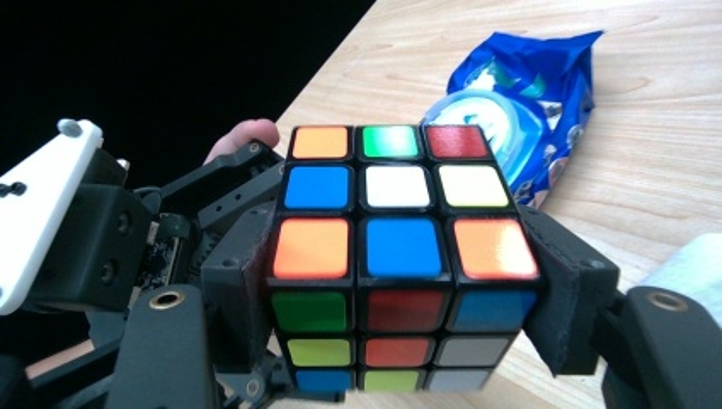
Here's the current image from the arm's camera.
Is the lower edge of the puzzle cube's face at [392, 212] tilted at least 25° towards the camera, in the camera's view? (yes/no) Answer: Yes
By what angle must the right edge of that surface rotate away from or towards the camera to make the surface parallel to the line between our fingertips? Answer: Turn it towards the camera by 1°
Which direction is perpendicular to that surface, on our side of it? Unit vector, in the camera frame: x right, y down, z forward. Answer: x=0.02, y=-0.68, z=-0.73
